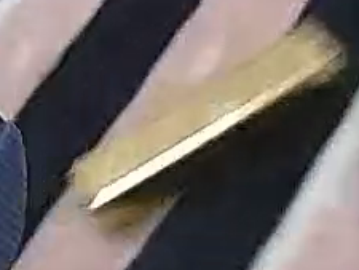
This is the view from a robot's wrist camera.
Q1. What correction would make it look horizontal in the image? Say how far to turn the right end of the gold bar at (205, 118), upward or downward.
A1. Turn it 31 deg down.

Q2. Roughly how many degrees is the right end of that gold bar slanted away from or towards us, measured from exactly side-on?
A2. 7 deg away.

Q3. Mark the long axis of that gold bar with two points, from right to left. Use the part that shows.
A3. (335, 39) and (73, 194)

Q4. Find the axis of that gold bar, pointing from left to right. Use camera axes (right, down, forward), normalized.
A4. (0.86, -0.51, 0.09)

